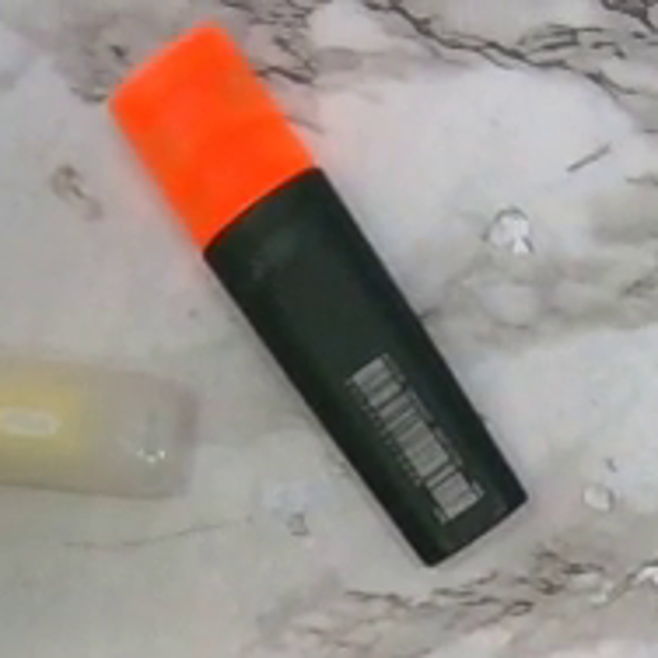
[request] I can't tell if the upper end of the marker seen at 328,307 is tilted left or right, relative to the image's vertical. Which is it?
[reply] left
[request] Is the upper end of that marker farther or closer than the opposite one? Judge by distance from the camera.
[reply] farther
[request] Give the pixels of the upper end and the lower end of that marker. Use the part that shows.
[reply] 160,51 and 477,534
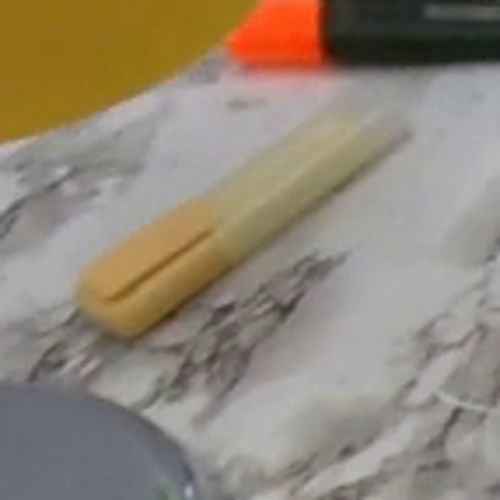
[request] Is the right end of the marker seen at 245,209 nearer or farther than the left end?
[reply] farther
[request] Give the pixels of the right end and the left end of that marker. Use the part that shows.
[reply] 392,109 and 88,315
